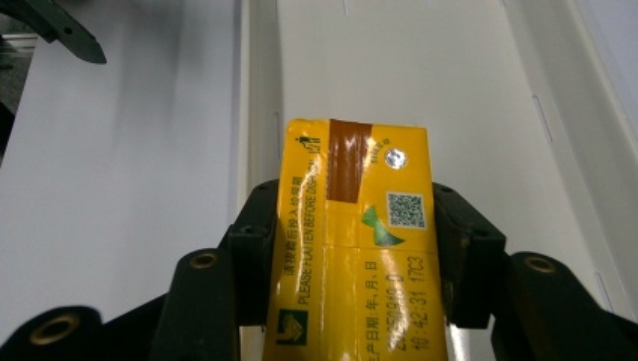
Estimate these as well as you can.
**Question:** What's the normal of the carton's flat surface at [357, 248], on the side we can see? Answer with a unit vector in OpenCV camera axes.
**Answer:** (0.02, -0.41, -0.91)

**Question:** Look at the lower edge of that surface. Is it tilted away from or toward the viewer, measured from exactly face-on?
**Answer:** Toward.

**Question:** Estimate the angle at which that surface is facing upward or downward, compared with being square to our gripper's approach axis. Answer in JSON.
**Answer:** {"direction": "up", "degrees": 42}

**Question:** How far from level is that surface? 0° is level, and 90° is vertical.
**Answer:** 5 degrees.

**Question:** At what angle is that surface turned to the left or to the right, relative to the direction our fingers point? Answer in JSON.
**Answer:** {"direction": "right", "degrees": 1}

